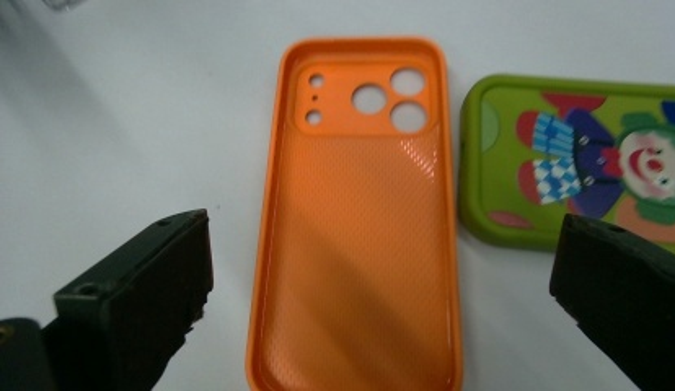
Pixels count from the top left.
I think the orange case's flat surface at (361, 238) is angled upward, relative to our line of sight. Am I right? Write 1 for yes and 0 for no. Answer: 1
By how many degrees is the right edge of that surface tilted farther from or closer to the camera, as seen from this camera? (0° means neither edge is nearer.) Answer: Closer by 2°
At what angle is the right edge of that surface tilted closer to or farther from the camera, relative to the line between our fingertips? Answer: Closer by 5°
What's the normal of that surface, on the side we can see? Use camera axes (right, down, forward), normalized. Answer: x=-0.10, y=-0.34, z=-0.94
